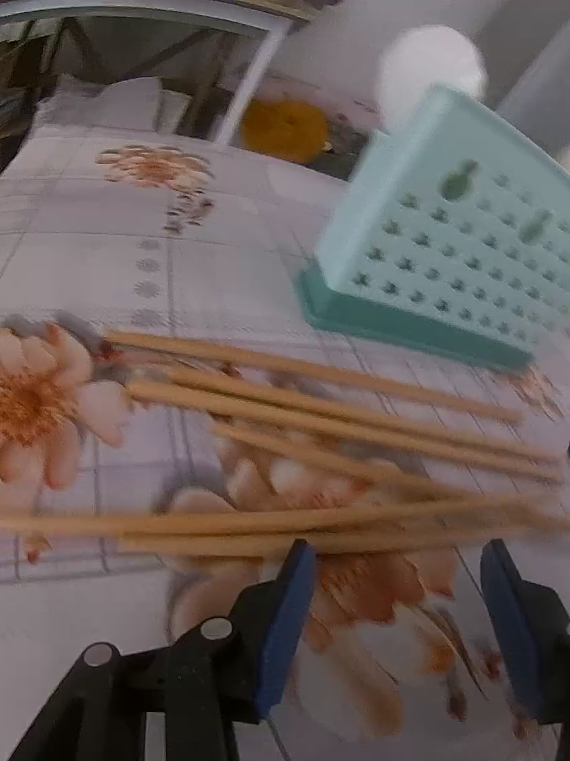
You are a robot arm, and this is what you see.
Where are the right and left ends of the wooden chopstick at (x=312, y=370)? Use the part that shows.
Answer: (x=520, y=419) and (x=103, y=334)
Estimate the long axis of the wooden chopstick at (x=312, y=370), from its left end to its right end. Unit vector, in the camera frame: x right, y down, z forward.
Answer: [0.94, 0.18, 0.29]
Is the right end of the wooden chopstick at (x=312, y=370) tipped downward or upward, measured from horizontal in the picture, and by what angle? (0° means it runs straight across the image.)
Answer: 11 deg down
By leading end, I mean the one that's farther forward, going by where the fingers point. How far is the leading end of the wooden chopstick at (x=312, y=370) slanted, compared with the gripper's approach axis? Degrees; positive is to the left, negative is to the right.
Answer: -60
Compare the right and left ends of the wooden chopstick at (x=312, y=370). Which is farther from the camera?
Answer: right
